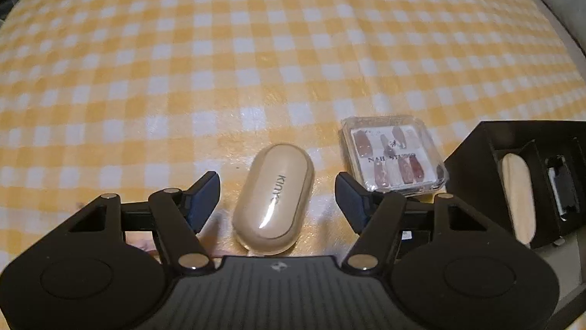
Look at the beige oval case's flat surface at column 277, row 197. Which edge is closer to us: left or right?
Left.
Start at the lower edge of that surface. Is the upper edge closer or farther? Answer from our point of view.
Farther.
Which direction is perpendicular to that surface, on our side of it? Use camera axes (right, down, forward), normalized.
[0.24, -0.35, -0.91]
